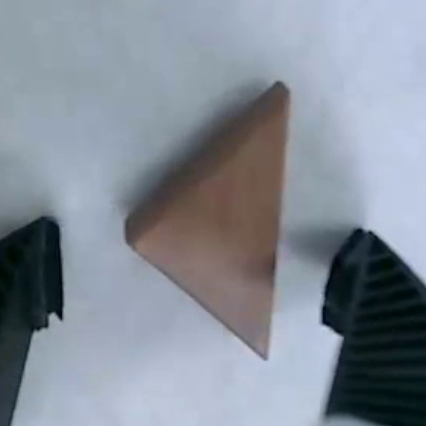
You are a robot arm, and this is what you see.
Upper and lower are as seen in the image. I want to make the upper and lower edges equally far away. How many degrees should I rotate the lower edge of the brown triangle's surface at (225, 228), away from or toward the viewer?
turn it 31 deg toward the viewer
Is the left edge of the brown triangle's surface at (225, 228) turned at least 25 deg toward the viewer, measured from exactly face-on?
no
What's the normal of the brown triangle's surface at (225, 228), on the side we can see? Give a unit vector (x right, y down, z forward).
x=0.23, y=0.48, z=-0.84
